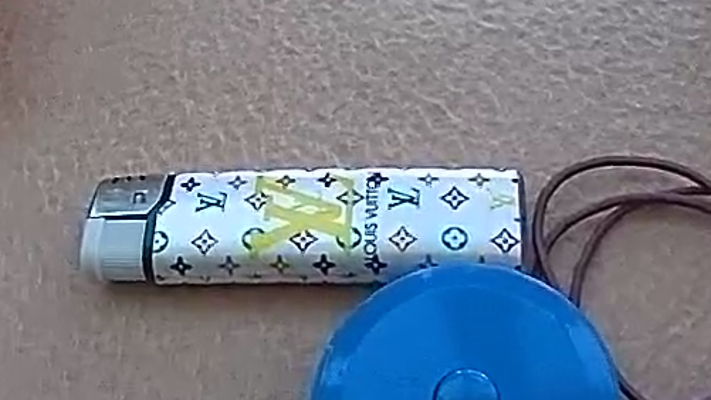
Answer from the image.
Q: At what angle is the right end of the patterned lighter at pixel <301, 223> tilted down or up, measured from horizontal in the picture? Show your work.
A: Ends: right <522, 218>; left <79, 239>
Result: 3° up
